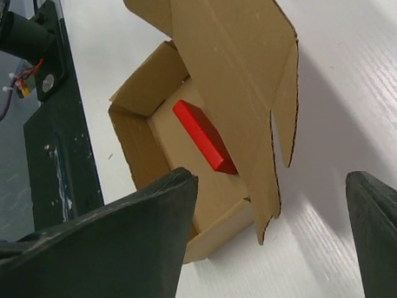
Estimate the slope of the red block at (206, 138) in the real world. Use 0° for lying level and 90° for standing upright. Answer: 0°
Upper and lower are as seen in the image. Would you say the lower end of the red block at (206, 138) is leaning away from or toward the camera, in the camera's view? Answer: Toward
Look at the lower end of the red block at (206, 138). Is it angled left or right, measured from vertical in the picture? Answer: Right
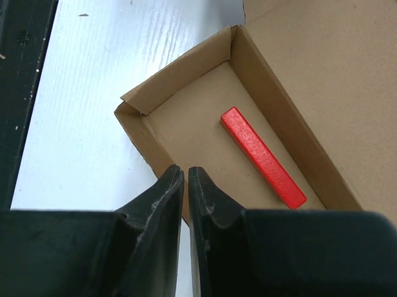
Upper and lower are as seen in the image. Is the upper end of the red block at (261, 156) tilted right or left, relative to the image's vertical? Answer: Left
